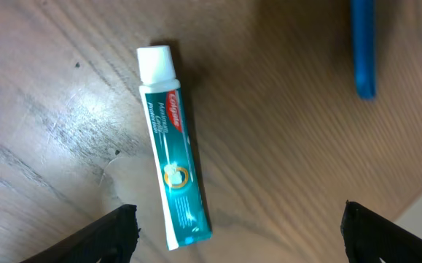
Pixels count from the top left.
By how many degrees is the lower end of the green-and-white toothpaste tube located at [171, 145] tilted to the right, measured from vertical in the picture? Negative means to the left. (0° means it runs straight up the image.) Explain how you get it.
Ends: lower [191, 243]; upper [151, 46]
Result: 12
